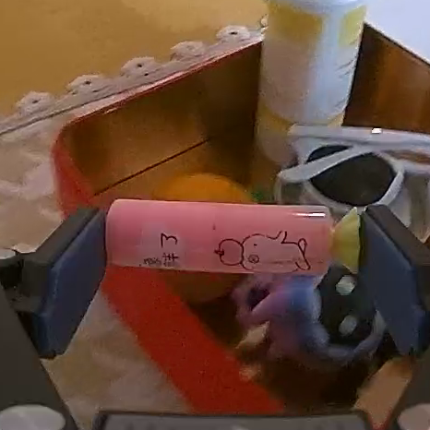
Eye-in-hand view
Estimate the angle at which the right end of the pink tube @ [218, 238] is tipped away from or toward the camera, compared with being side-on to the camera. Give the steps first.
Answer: Ends: right [330, 243]; left [105, 231]
Axis, left to right (right, down, forward): x=1.00, y=0.05, z=-0.08
Result: 4 degrees toward the camera
